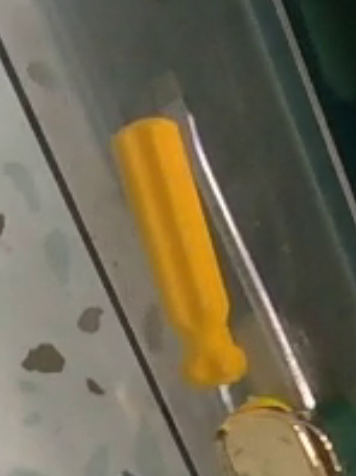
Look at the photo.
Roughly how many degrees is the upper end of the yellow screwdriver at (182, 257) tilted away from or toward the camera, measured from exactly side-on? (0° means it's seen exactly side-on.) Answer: Toward the camera by 1°
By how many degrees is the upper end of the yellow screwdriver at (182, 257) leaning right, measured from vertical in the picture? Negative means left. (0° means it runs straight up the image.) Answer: -17
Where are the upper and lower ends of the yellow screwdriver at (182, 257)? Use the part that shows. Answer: (139, 118) and (223, 387)
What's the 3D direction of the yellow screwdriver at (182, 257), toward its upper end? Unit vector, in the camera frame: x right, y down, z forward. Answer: x=-0.31, y=-0.95, z=-0.01
